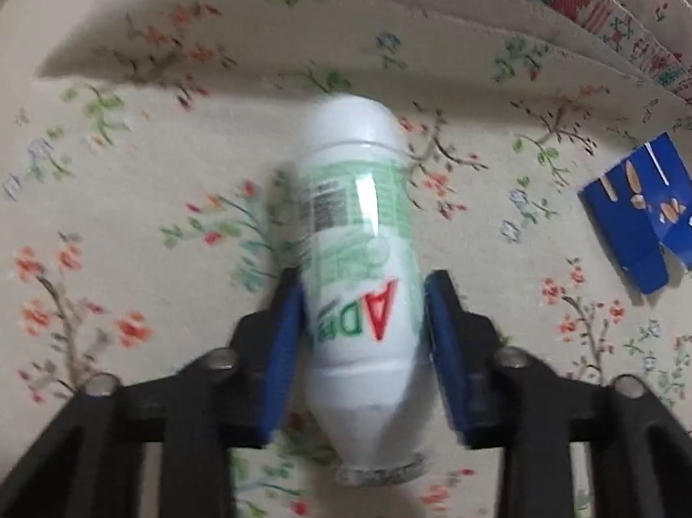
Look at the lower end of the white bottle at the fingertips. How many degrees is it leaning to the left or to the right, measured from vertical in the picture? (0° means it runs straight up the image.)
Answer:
5 deg to the right
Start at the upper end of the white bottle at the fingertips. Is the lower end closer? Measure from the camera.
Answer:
yes
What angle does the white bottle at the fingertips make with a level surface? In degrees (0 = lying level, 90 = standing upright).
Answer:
3 deg
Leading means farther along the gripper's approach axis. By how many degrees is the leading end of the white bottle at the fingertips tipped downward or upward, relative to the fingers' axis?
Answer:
46 deg upward
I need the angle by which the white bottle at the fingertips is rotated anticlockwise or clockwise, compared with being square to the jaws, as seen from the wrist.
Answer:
8 deg anticlockwise
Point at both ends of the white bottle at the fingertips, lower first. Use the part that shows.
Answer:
(376,485) and (339,94)
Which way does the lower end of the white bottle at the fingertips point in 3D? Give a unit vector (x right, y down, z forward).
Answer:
x=0.08, y=0.95, z=-0.30
